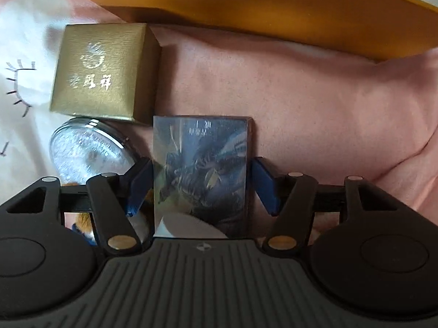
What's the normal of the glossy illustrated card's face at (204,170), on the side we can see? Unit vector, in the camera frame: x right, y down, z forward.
[-0.12, 0.16, -0.98]
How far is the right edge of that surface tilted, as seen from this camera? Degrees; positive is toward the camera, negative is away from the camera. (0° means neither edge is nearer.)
10
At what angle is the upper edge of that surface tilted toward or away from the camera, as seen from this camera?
11 degrees toward
